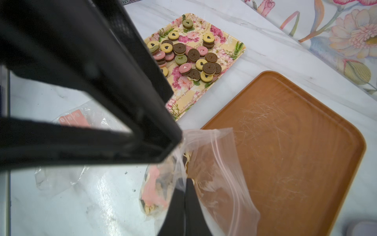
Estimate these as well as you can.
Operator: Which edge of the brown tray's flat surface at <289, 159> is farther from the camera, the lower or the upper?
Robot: the upper edge
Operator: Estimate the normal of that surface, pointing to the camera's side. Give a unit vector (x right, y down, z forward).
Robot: [0.07, -0.43, -0.90]
